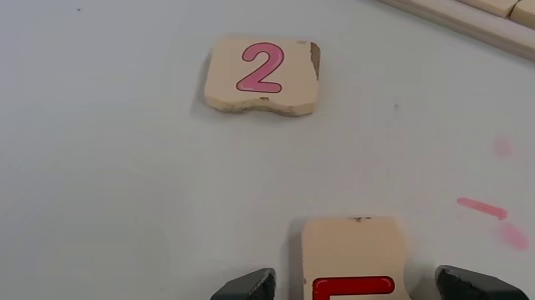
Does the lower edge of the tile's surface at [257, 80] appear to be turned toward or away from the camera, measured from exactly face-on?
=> toward
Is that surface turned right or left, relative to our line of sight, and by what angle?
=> 10° left
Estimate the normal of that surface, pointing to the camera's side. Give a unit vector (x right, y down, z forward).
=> x=-0.12, y=-0.58, z=-0.81
